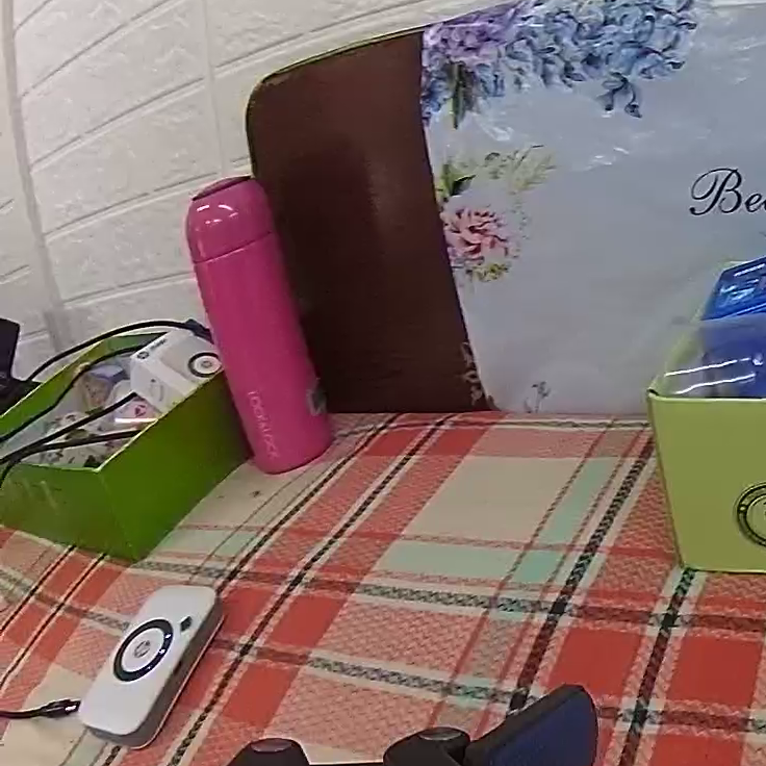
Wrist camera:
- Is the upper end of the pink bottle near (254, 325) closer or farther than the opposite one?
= Closer
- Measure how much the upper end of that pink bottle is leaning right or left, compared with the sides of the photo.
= Left by 14°
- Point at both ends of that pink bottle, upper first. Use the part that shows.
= (225, 179) and (295, 469)
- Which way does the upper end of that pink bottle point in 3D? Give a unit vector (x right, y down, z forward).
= (-0.26, -0.92, -0.29)
